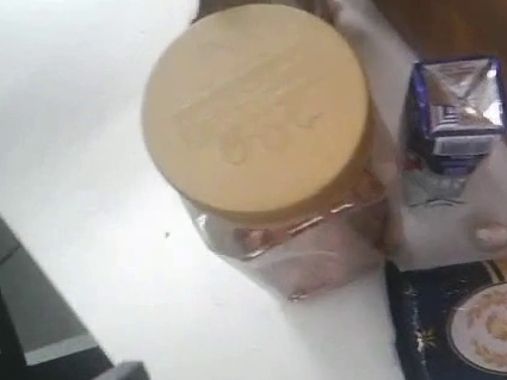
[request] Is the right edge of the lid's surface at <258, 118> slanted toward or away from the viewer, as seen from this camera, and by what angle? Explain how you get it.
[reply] Normal (right, down, forward): [-0.23, -0.36, -0.90]
Result: 14° toward the viewer
